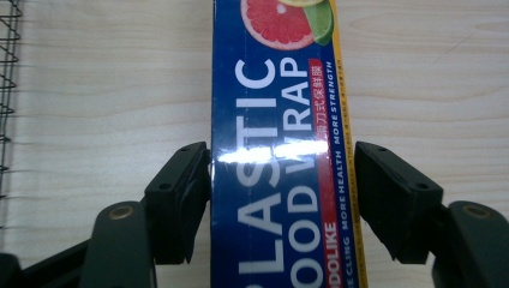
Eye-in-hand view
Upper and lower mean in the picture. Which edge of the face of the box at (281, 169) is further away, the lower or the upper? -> upper
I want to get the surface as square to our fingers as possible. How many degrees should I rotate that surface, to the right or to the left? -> turn it left by 4°
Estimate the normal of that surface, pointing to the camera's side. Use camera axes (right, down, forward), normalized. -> x=0.06, y=-0.25, z=-0.97
